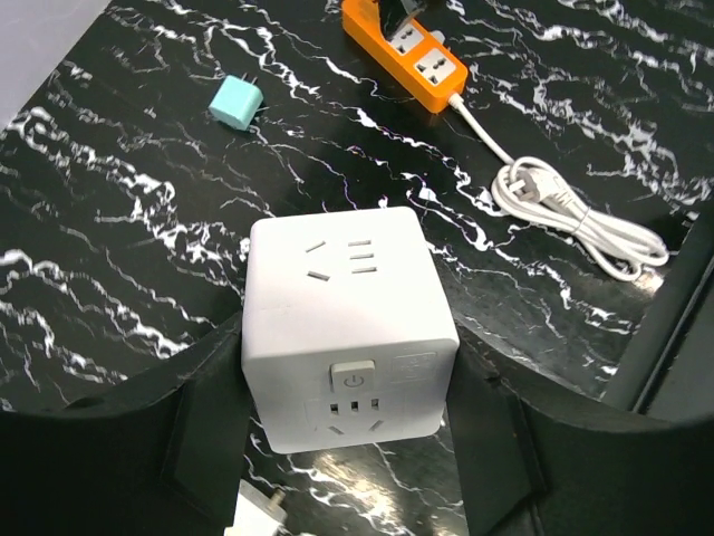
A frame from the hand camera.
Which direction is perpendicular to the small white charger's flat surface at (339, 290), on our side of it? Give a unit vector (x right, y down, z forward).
[-0.02, -0.71, -0.70]
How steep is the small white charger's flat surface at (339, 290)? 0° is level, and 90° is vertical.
35 deg.
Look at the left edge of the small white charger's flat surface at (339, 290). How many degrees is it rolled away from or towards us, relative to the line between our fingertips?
Away by 2 deg.
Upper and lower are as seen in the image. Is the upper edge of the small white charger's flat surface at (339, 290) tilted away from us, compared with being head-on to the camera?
Yes.
